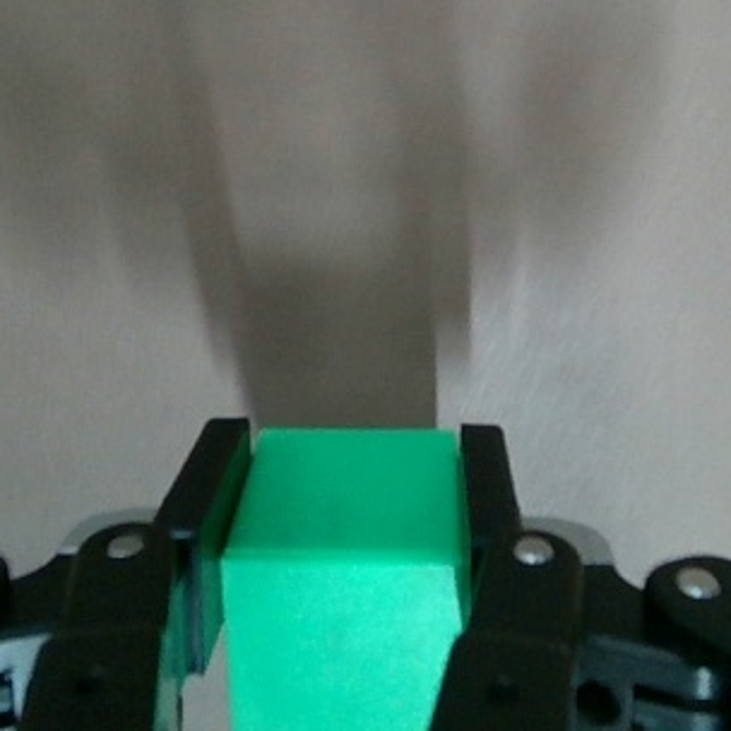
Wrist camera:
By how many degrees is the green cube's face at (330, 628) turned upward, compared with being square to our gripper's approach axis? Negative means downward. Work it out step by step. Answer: Normal (right, down, forward): [-0.05, 0.37, -0.93]
Fingers: [0.05, -0.30, 0.95]
Result: -4
